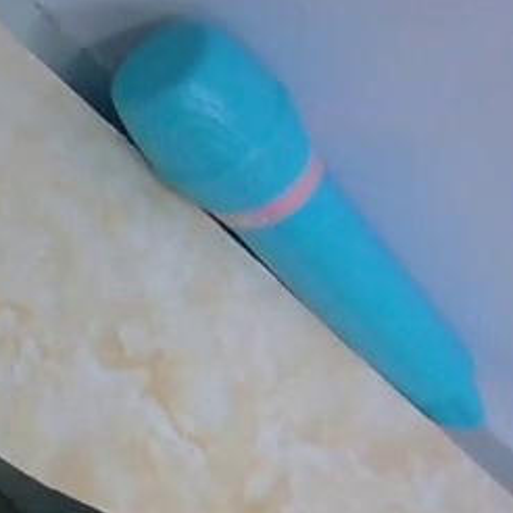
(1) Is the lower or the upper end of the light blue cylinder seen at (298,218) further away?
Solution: lower
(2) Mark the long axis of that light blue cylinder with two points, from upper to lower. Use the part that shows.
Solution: (141,41) and (480,423)
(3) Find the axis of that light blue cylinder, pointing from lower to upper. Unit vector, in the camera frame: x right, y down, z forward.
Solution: [-0.44, -0.55, -0.71]
